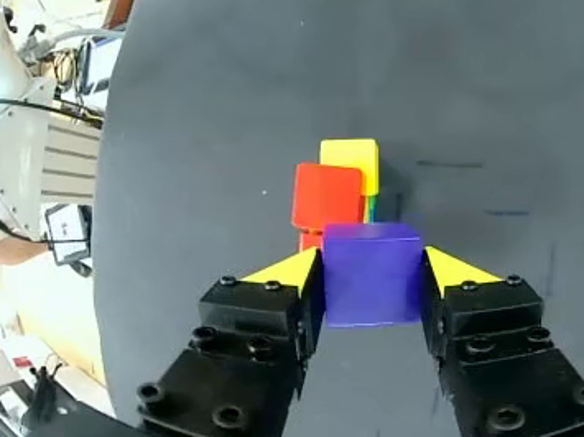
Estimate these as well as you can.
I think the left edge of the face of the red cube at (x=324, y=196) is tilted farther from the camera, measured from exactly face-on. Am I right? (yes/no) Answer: Yes.
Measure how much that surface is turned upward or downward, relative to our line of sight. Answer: Down by 1°.
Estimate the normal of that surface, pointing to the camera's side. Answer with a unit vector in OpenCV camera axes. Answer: (-0.30, 0.09, -0.95)
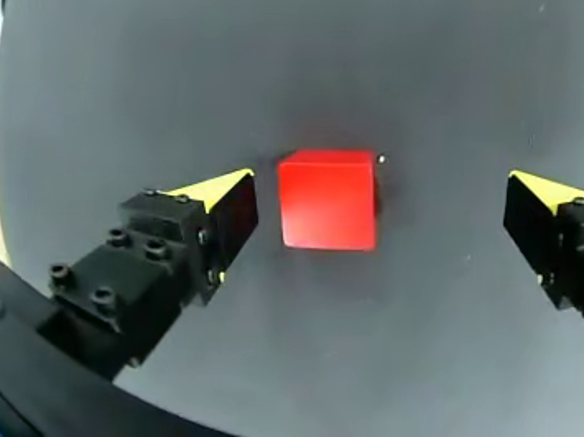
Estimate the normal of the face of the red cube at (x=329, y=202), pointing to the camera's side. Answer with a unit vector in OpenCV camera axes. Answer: (-0.16, 0.34, -0.93)
